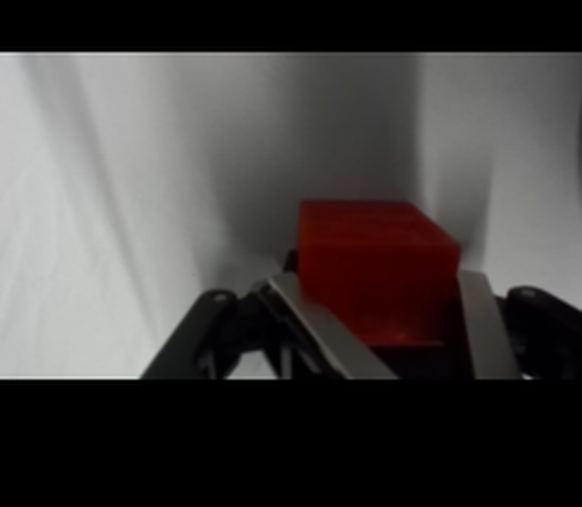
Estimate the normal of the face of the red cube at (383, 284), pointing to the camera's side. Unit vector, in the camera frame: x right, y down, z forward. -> [-0.03, 0.33, -0.94]
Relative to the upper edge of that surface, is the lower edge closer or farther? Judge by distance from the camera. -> Farther
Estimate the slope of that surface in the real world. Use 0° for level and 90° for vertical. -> 4°
